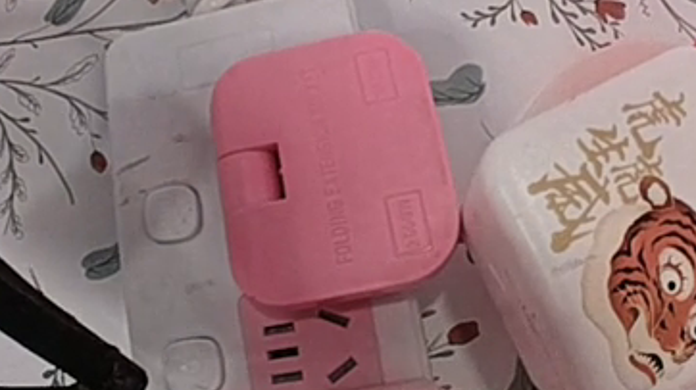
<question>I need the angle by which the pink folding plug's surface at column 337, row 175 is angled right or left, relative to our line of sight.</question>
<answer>left by 9 degrees</answer>
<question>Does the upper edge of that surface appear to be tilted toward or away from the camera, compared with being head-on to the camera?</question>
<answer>away</answer>
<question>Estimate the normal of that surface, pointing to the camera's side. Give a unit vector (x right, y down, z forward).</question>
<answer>(-0.13, -0.25, -0.96)</answer>
